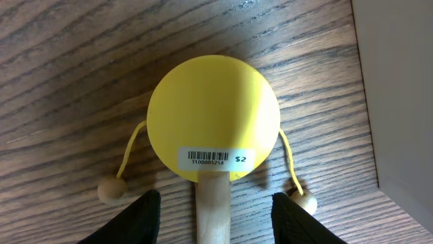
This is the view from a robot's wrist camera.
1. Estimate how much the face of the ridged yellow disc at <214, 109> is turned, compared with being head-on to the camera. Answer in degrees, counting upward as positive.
-13
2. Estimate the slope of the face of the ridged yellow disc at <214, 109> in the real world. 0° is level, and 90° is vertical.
4 degrees.
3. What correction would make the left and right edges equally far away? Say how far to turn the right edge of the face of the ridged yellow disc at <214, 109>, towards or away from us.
0 degrees.
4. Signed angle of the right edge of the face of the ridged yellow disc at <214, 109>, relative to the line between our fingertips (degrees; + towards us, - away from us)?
-1
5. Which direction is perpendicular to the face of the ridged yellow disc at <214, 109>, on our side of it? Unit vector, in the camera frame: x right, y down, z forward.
[0.01, 0.27, -0.96]
